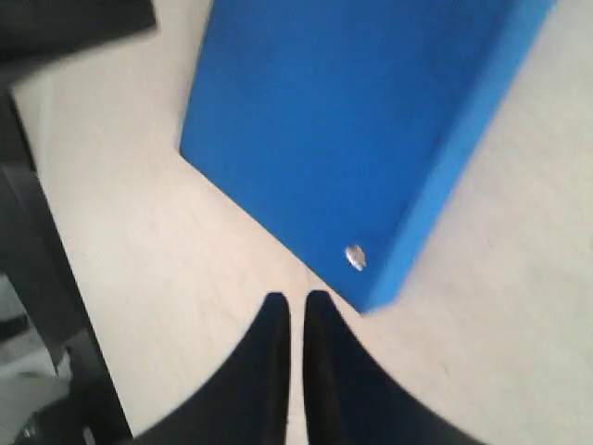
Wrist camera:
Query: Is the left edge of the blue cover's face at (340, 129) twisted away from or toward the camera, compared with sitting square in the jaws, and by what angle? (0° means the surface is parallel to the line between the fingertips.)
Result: Away by 47 degrees
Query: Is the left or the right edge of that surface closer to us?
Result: Right
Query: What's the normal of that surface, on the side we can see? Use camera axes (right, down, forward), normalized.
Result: (-0.71, 0.05, -0.70)
